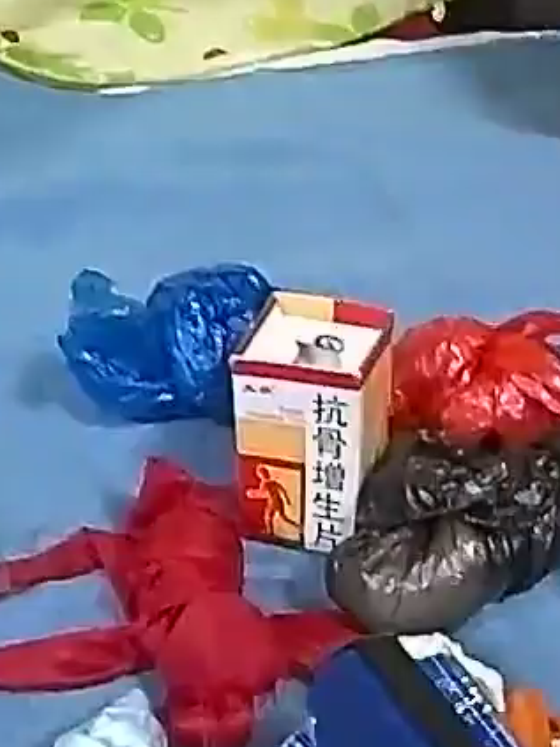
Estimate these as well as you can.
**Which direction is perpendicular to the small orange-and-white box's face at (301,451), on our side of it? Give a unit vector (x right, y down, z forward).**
(-0.30, 0.50, -0.82)

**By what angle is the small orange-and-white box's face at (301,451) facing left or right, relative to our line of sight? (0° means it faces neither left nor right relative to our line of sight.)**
20° left

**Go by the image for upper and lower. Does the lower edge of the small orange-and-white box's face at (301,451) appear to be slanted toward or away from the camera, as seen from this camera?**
away from the camera

